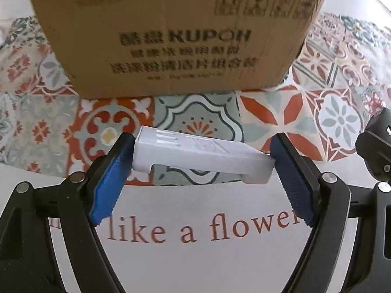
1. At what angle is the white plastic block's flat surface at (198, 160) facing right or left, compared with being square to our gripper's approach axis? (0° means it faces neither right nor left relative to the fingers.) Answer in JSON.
{"direction": "right", "degrees": 5}
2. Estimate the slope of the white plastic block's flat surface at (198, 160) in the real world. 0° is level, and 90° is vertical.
46 deg
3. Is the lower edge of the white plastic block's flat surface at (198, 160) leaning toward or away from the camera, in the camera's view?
away
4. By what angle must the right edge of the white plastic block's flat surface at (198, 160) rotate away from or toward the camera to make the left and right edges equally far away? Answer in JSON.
{"turn": "toward", "degrees": 6}
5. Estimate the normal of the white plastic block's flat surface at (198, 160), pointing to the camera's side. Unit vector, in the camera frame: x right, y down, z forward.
(0.07, 0.47, -0.88)
